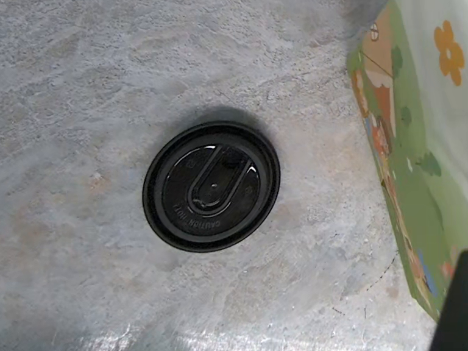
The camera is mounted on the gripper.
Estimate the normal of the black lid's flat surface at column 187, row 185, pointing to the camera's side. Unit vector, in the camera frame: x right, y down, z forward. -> x=-0.04, y=0.12, z=-0.99
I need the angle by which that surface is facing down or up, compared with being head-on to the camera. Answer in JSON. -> {"direction": "down", "degrees": 8}
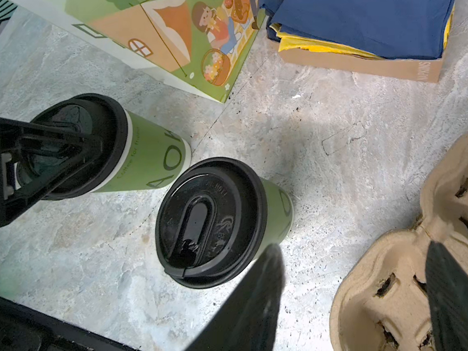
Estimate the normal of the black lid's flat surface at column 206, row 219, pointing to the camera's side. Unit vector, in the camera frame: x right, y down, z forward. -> x=-0.51, y=-0.18, z=-0.84
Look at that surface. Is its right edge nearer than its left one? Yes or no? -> Yes
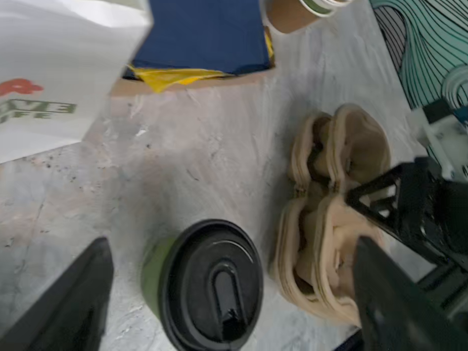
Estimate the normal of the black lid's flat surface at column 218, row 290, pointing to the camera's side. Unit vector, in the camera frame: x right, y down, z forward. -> x=0.49, y=-0.16, z=-0.86
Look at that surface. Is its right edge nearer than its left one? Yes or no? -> No
